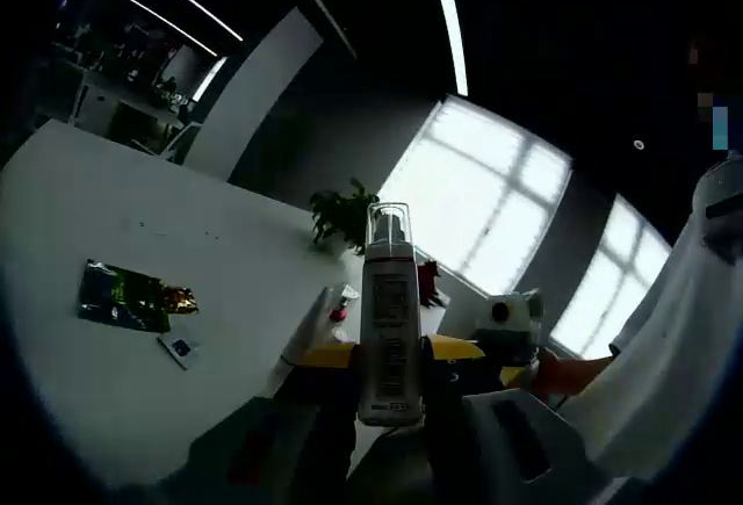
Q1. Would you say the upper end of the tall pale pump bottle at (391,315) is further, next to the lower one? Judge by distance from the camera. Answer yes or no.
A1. Yes.

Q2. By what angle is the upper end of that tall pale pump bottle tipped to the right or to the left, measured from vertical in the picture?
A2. To the left by 1°.

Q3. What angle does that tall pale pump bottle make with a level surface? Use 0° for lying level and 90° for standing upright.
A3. 43°.

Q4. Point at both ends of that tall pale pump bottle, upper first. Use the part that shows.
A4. (388,202) and (391,426)

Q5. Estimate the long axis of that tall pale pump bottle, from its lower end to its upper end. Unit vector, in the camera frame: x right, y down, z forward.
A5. [0.01, -0.90, 0.44]

